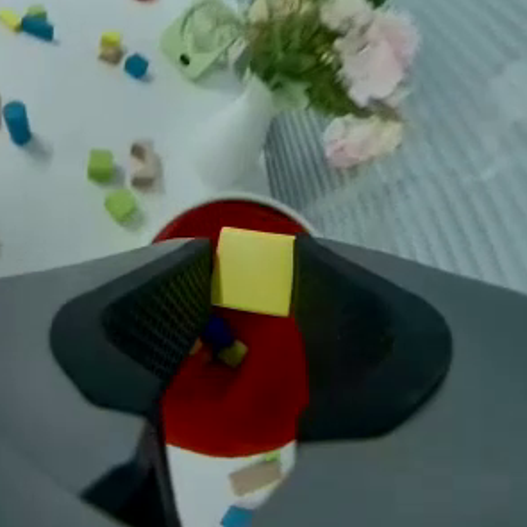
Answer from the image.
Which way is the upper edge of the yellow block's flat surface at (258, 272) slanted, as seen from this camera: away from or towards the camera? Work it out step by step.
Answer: Normal (right, down, forward): x=0.00, y=0.33, z=-0.94
Result: towards
